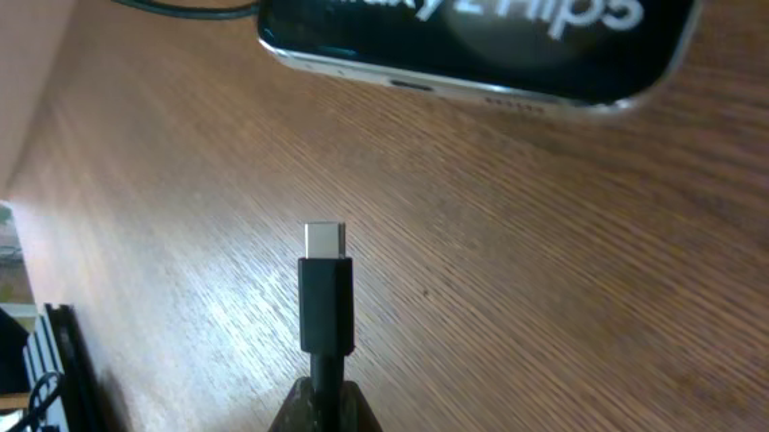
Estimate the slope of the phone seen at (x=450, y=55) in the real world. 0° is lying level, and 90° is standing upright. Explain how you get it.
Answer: Ends: right (x=677, y=74); left (x=258, y=39)
Axis, left to right (right, down, forward): (0.91, 0.24, -0.34)
Up: (-0.54, -0.22, -0.81)
Result: 16°
